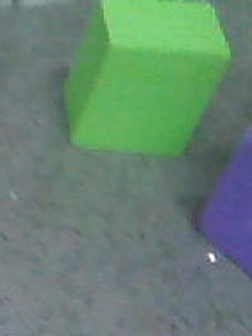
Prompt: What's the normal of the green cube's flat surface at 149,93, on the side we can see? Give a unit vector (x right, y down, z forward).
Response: (0.12, 0.59, -0.80)

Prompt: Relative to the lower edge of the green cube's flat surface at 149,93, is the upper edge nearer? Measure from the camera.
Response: yes

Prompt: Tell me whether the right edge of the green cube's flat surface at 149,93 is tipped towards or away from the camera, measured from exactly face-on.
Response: away

